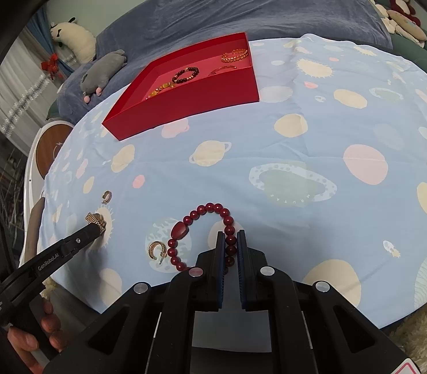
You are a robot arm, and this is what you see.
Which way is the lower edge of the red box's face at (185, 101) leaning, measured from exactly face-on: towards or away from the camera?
Away
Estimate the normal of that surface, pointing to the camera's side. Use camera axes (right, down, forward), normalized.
(-0.06, 0.88, -0.47)
